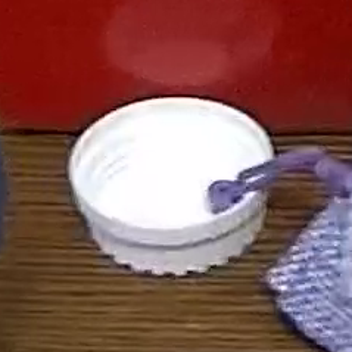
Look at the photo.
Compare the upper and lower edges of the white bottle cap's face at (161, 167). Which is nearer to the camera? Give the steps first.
Normal (right, down, forward): [-0.06, -0.71, -0.70]
Result: Lower.

